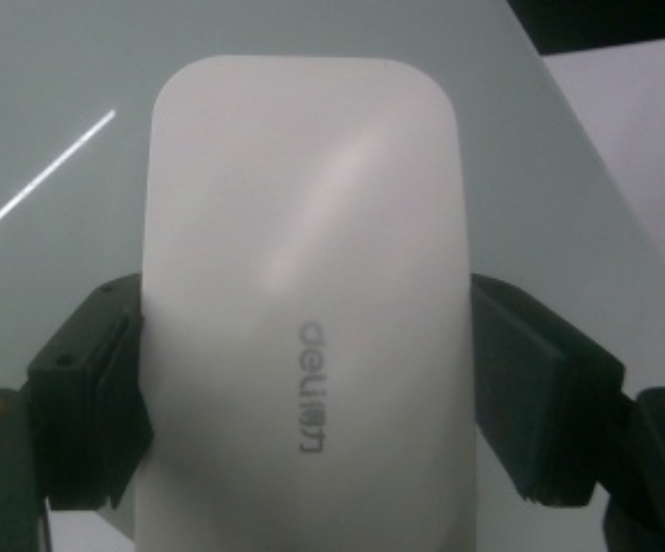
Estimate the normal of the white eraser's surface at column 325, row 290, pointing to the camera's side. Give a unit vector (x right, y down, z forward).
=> x=0.18, y=-0.17, z=-0.97
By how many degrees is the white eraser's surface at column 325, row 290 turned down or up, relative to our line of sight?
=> Up by 8 degrees
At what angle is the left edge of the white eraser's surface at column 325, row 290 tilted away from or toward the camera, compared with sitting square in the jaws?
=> Toward the camera by 1 degree
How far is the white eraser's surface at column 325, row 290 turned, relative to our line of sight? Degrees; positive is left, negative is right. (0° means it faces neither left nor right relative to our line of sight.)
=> -10
